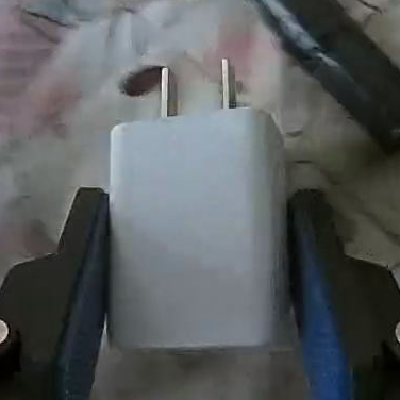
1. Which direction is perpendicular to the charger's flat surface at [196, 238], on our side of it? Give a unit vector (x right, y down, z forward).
[-0.25, -0.18, -0.95]
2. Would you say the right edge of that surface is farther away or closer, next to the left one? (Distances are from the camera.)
closer
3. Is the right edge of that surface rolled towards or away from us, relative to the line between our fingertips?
towards us
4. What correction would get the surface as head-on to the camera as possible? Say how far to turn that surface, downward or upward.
turn it downward by 8 degrees
